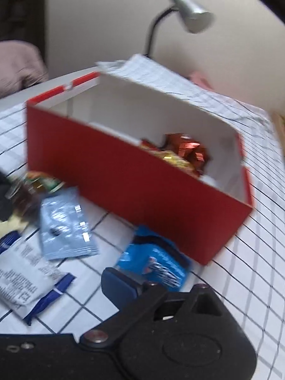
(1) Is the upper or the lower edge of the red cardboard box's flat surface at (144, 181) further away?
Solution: The lower edge.
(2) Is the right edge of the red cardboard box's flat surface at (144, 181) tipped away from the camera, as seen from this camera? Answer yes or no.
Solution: No.
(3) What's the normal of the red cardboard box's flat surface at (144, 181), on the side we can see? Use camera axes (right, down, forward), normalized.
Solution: (-0.33, 0.60, -0.73)
